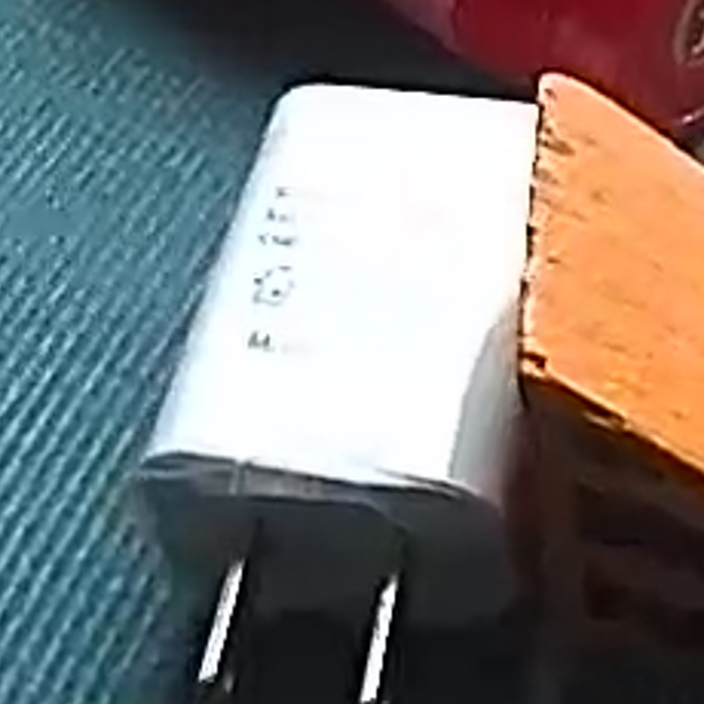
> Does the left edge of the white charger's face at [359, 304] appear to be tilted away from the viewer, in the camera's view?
yep
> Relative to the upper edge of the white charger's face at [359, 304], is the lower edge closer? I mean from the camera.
yep
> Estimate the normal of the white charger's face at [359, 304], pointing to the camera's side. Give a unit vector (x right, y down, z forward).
[-0.14, -0.65, -0.74]
